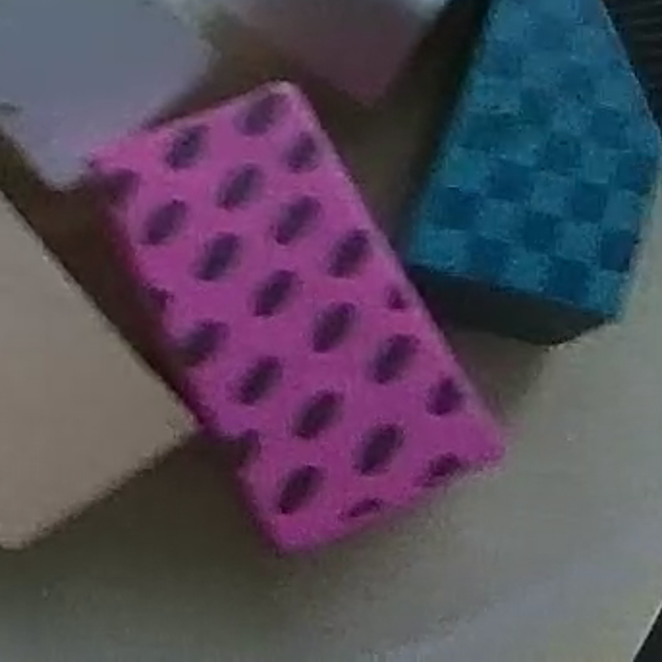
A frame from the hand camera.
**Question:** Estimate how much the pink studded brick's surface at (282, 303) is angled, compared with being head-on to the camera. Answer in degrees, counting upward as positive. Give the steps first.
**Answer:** Normal (right, down, forward): [0.10, -0.22, -0.97]
Result: 14

